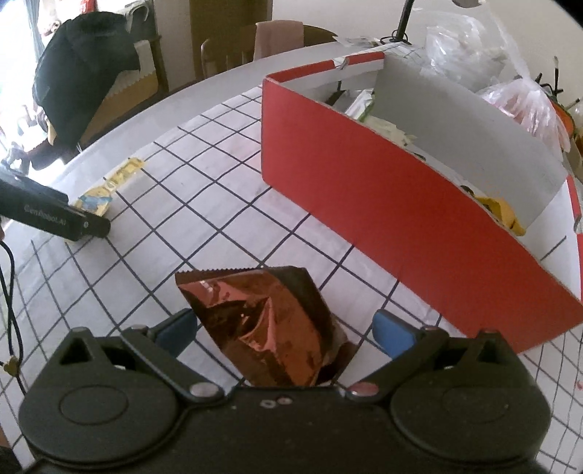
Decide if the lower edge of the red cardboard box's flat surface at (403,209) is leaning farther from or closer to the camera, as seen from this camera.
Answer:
farther
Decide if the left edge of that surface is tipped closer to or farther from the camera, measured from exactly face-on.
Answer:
farther
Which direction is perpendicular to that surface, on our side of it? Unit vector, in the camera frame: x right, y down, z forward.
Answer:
(-0.68, 0.62, -0.40)
